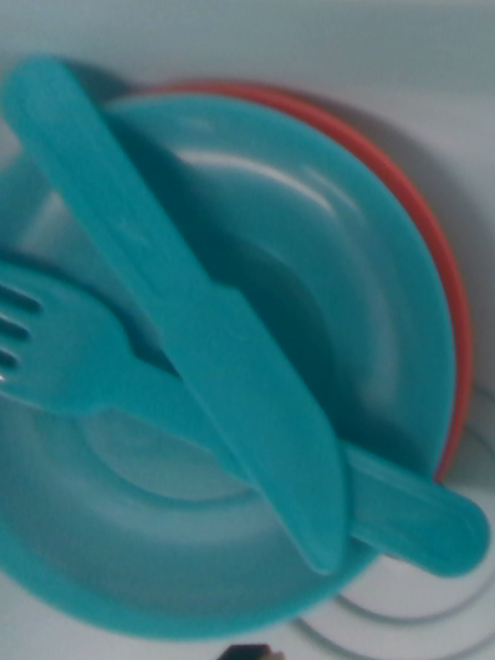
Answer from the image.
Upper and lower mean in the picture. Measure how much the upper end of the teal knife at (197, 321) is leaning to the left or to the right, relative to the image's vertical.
35 degrees left
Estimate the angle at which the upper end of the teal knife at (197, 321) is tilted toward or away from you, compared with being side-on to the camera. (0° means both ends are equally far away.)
13 degrees away
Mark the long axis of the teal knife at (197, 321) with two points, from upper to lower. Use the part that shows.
(18, 64) and (358, 552)
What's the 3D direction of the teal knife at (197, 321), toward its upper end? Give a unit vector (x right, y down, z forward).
[-0.55, -0.82, 0.17]
